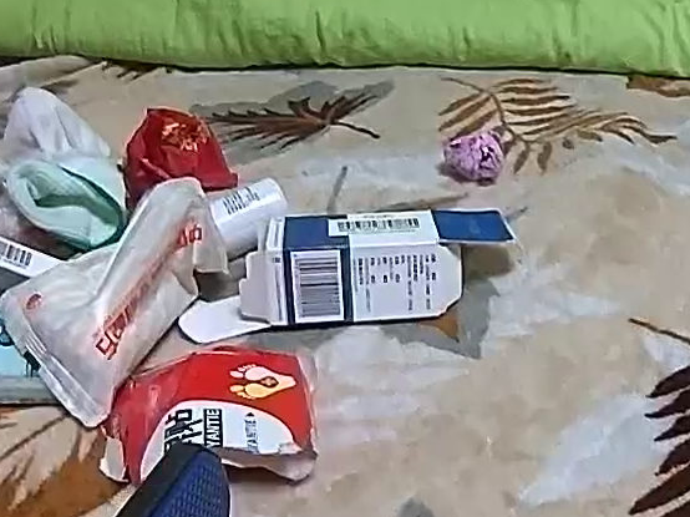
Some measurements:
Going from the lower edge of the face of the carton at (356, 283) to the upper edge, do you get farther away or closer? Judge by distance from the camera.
Closer
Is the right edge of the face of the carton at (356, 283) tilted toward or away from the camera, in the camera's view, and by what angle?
Away from the camera by 3°
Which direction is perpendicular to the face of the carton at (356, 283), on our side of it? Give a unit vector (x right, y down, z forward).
x=0.03, y=0.24, z=-0.97
